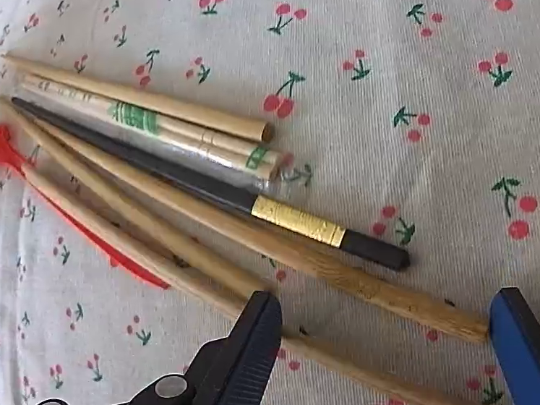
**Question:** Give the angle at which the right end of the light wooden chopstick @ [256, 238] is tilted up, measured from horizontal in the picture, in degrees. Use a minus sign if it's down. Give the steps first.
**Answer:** Ends: right [488, 333]; left [36, 123]
Result: -25

